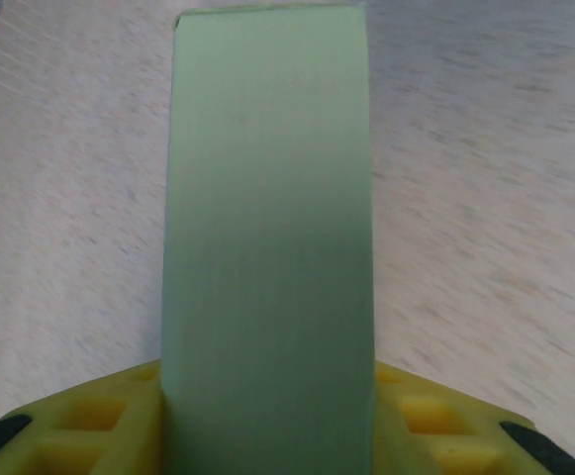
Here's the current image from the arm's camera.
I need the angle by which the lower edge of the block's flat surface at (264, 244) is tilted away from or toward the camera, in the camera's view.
6 deg toward

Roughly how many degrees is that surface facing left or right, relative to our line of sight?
7 deg left

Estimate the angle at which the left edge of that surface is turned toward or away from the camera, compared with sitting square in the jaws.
7 deg away

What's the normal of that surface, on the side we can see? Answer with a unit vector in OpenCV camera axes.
(-0.06, -0.12, -0.99)

